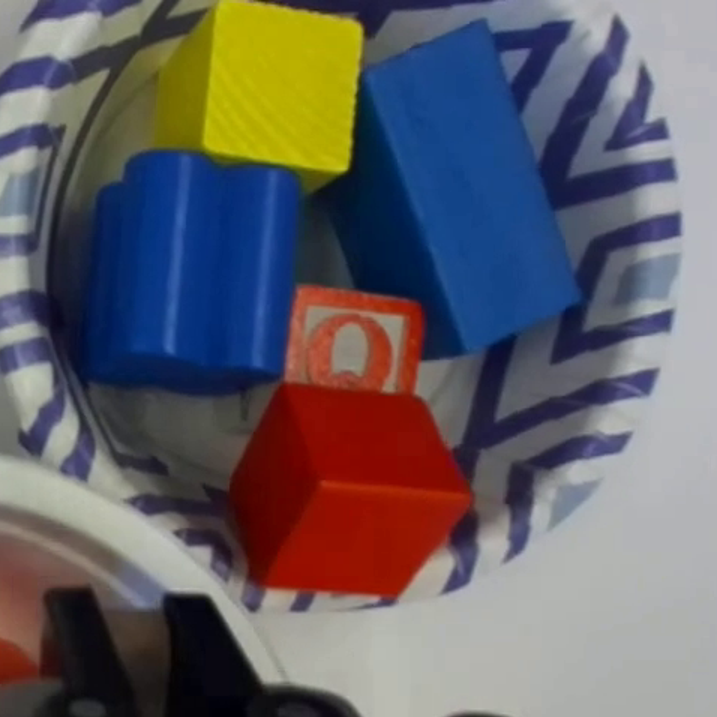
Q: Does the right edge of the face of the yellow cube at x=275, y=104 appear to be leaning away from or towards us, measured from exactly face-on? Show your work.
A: Normal (right, down, forward): [0.49, -0.10, -0.87]
Result: away
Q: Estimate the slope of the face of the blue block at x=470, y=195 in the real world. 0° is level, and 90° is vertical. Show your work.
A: Normal (right, down, forward): [0.50, -0.09, -0.86]
Up: [0.50, -0.08, -0.86]
Result: 1°
